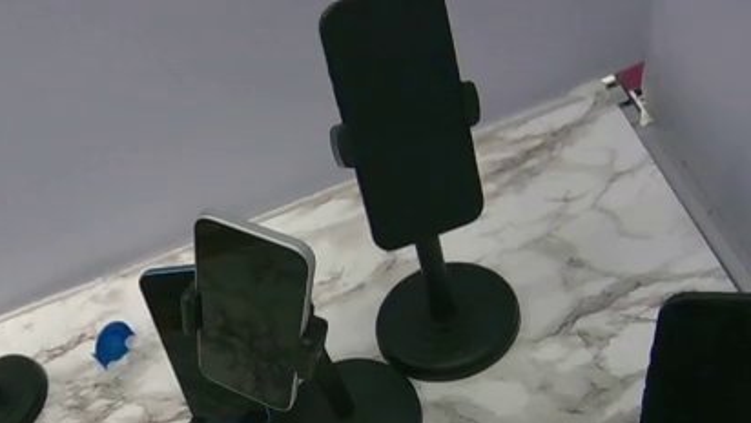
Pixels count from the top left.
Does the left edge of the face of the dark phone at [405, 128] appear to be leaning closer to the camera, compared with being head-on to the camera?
yes
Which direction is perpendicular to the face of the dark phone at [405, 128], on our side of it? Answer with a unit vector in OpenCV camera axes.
(0.20, 0.17, -0.96)
